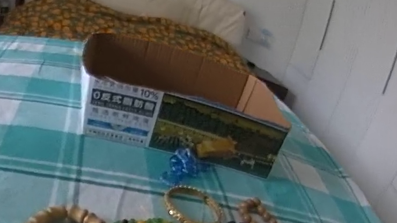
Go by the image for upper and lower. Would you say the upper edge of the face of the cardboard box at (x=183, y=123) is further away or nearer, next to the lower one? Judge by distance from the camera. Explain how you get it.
Normal (right, down, forward): x=0.20, y=0.44, z=-0.88
Result: Nearer.

